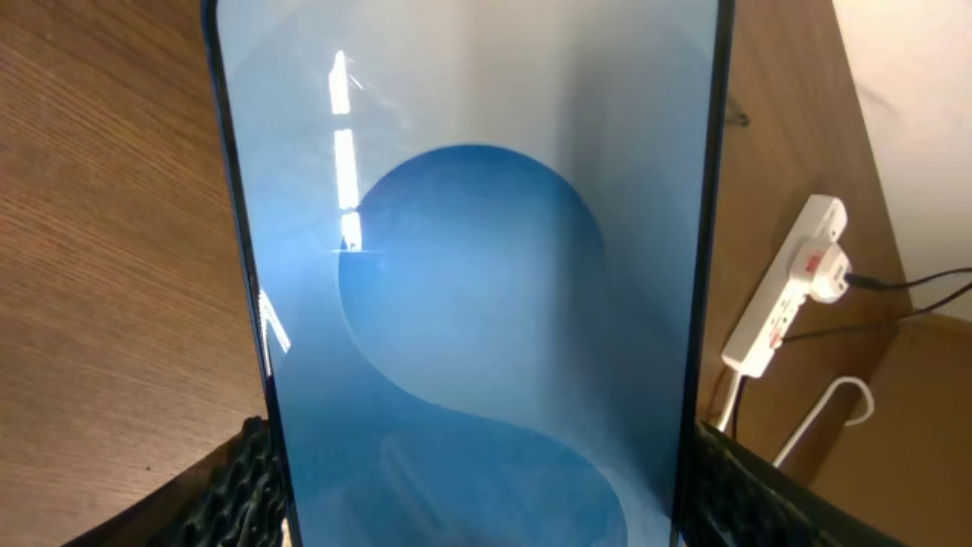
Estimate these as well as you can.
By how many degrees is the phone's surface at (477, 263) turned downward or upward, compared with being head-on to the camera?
down by 14 deg

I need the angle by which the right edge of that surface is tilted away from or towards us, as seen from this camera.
towards by 2 deg

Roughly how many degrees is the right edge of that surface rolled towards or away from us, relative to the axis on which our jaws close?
towards by 1 deg

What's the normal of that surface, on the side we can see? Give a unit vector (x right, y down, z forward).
x=-0.01, y=0.26, z=-0.96

